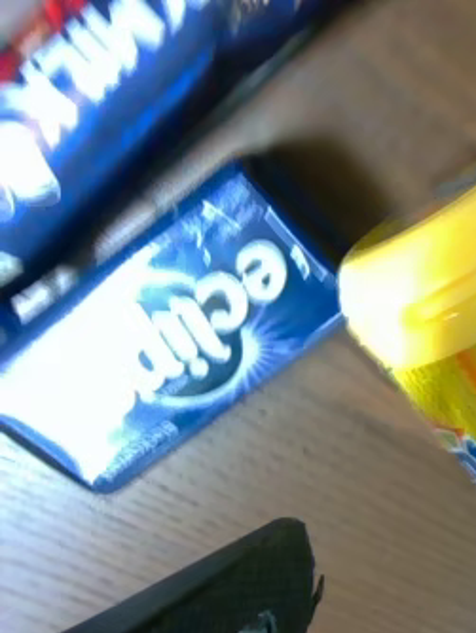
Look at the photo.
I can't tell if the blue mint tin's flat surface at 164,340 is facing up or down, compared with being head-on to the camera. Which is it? down
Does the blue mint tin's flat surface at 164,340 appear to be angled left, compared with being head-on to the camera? yes
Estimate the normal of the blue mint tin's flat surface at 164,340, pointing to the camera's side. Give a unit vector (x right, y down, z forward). (-0.33, 0.34, -0.88)
